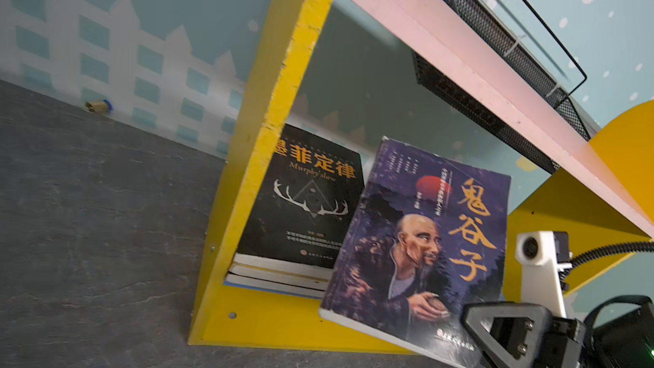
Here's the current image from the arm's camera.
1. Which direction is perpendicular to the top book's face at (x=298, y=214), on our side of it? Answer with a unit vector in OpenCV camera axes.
x=0.39, y=-0.68, z=-0.63
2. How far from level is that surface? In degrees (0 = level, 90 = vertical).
5 degrees
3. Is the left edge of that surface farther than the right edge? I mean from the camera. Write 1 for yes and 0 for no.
0
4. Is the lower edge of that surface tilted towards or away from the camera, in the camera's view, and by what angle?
41 degrees towards
